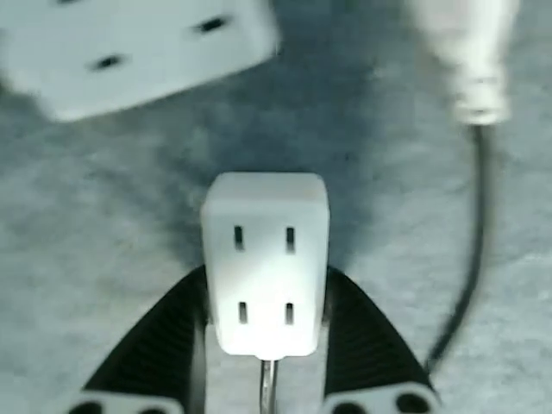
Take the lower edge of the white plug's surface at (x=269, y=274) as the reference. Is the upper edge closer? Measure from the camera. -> Yes.
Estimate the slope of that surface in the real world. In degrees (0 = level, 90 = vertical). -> 0°.
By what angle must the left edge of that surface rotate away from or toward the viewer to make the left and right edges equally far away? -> Turn it toward the viewer by 4°.
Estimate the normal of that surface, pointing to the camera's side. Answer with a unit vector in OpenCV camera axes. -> (-0.05, 0.44, -0.89)
